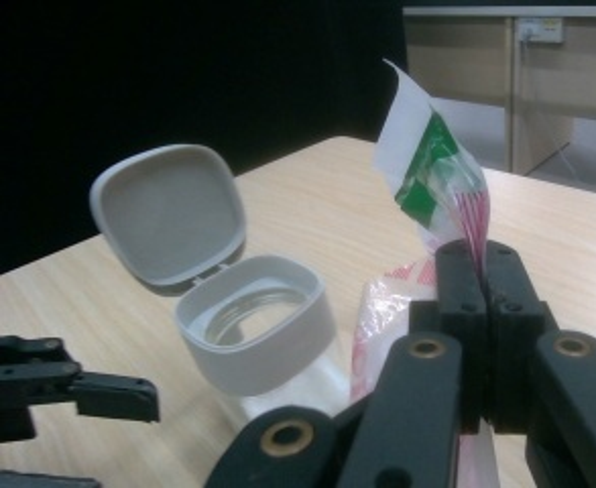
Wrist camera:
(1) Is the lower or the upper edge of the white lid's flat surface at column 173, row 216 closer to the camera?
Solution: Upper
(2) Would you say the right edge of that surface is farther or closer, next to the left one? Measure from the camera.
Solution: Farther
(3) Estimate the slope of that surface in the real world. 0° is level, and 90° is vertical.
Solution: 89°
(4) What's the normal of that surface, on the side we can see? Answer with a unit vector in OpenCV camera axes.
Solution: (0.63, 0.28, -0.73)
